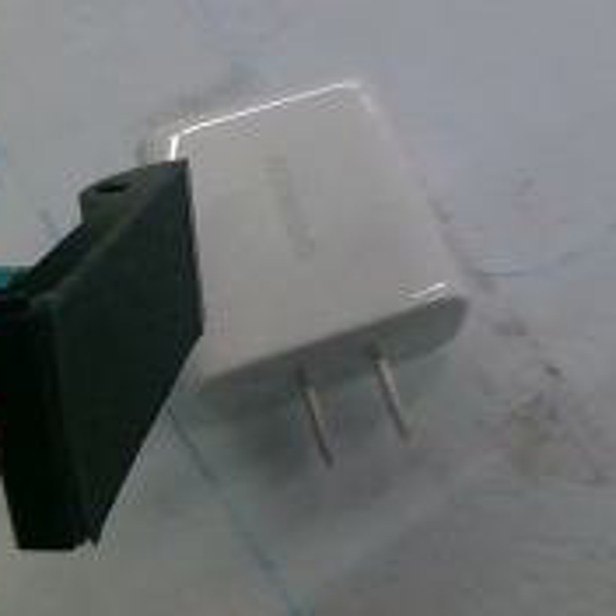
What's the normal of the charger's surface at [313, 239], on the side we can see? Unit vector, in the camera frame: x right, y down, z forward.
[-0.11, -0.35, -0.93]
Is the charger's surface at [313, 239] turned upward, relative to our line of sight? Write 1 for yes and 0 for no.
1
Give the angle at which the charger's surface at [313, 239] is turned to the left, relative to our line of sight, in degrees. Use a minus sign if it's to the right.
7
